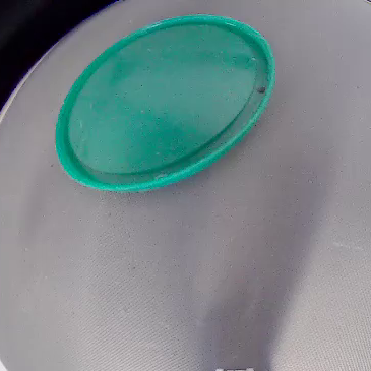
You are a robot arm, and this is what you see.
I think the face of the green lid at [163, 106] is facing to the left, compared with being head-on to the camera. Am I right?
Yes.
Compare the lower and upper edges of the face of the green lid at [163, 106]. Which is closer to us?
Lower.
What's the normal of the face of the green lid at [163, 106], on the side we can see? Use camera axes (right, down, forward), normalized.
x=-0.21, y=-0.18, z=-0.96
